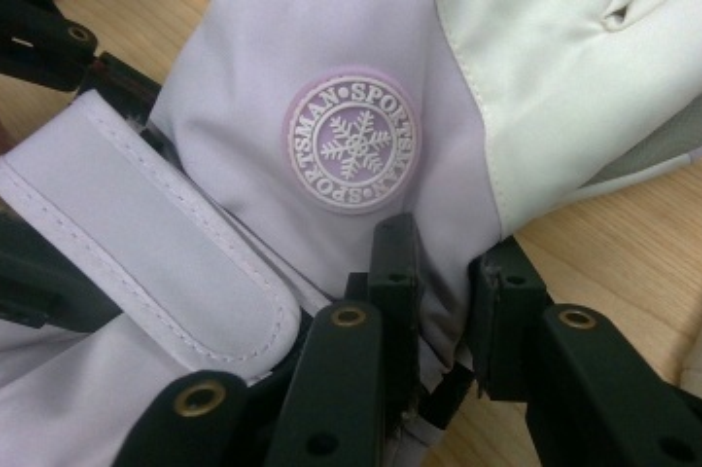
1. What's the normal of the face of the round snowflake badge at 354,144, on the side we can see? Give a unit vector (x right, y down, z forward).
(0.02, 0.17, -0.99)
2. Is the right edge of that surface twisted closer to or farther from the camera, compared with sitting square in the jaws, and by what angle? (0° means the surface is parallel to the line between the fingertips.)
7° farther
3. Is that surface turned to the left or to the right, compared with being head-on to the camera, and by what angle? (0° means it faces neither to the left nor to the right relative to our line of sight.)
2° right
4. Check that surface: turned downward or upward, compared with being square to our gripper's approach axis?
up
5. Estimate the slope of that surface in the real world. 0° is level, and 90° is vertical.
35°
